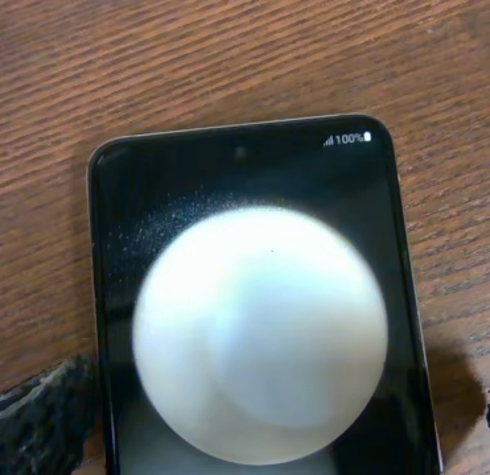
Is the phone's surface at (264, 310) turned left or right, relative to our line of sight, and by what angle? left by 2°
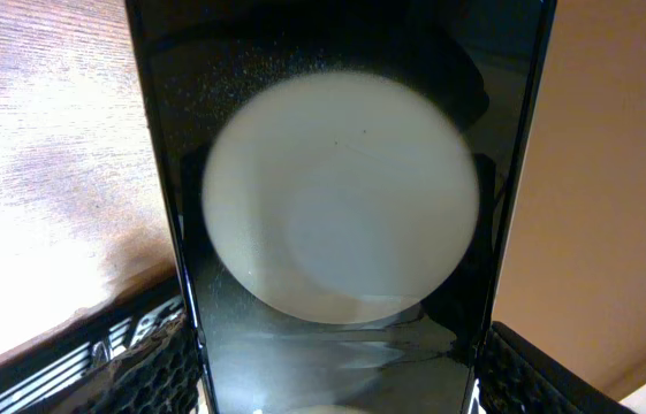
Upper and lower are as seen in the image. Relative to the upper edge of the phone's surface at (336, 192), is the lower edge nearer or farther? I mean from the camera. farther
